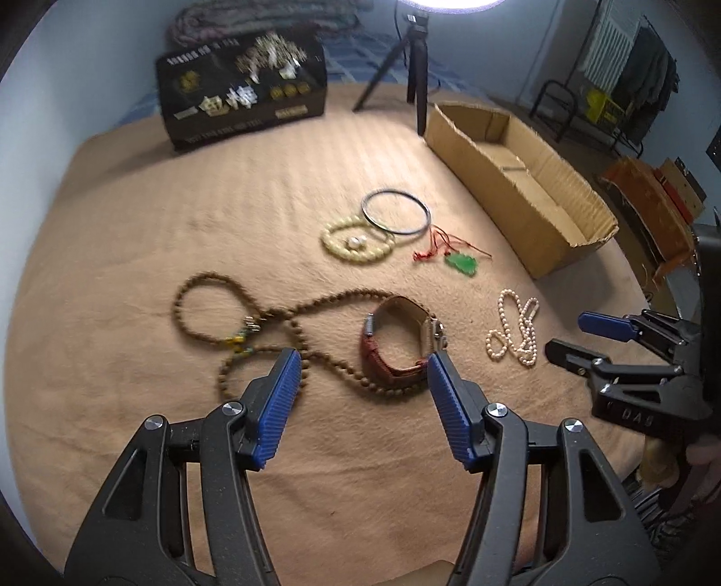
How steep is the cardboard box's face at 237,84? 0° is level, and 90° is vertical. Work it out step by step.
Normal (right, down, forward): (0.48, 0.55, -0.68)
Up: (0.12, -0.47, -0.87)
Result: 67°
